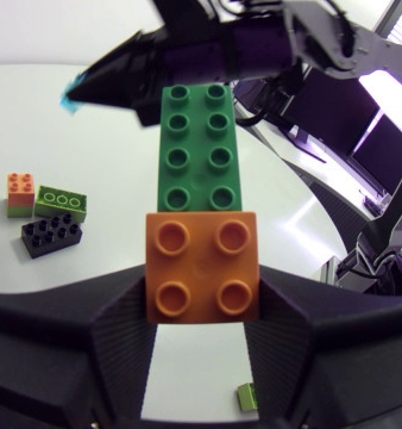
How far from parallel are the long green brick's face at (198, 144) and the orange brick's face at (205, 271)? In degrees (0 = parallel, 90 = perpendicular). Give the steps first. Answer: Normal (right, down, forward): [0.04, -0.18, -0.98]
Other normal: [0.03, -0.11, -0.99]
Result: 4°
